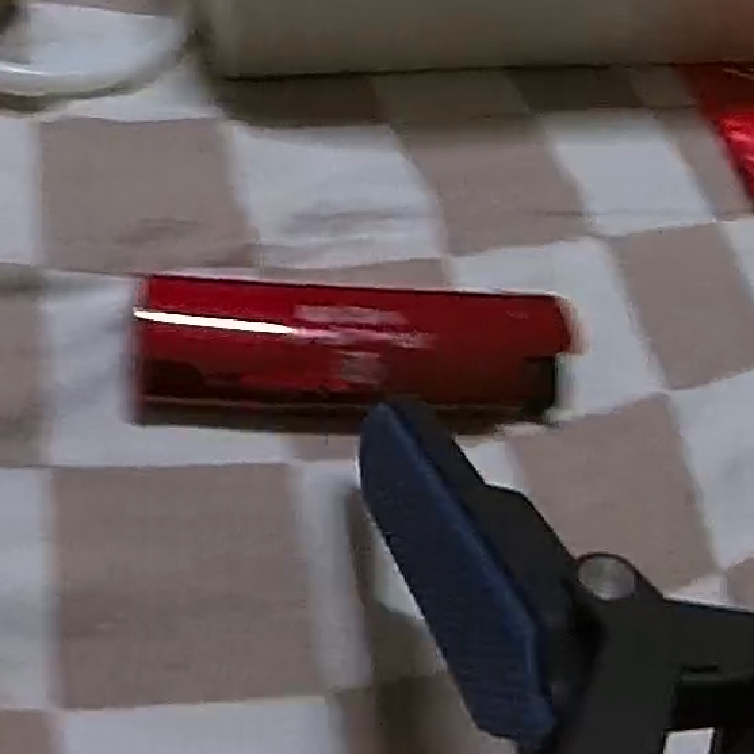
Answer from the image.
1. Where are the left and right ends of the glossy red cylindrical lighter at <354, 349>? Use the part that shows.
<132, 337> and <574, 352>
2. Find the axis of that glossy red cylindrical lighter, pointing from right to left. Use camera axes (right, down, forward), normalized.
[-0.94, -0.04, -0.34]
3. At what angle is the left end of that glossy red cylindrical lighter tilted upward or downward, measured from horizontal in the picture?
upward by 2°
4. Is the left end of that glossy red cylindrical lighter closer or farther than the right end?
closer
